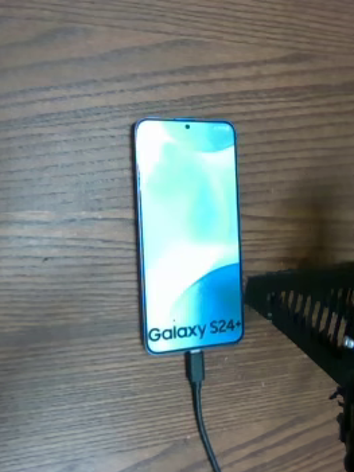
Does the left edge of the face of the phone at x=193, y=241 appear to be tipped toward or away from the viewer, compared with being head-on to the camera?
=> Toward.
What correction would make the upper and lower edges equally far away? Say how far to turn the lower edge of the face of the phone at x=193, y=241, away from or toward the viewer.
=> 0 degrees.
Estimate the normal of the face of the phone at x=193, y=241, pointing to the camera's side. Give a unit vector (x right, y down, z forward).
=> [0.39, -0.01, -0.92]
